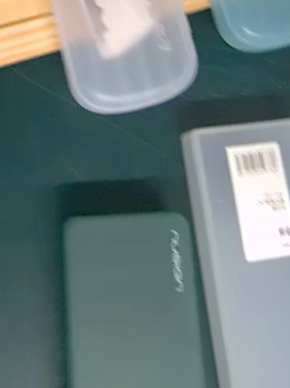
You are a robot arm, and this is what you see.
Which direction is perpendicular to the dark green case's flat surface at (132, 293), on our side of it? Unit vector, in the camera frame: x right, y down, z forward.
x=0.30, y=0.10, z=-0.95
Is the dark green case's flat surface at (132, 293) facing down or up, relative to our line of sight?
Down
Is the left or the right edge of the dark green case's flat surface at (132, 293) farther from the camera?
The right edge
